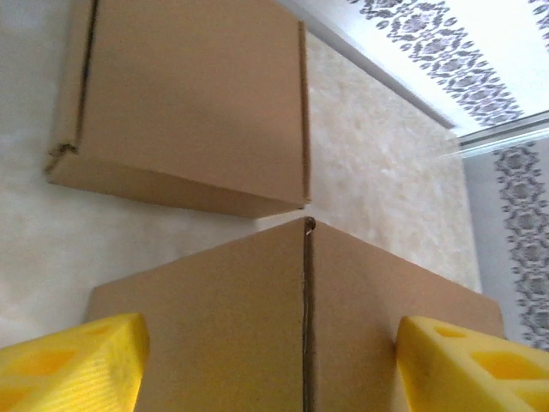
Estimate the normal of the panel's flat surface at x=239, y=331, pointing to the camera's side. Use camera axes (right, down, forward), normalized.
x=-0.68, y=-0.37, z=-0.64
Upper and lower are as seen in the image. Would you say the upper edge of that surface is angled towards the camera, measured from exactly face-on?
no
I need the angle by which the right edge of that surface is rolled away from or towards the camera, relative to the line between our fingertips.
towards the camera by 43 degrees
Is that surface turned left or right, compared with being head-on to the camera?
left
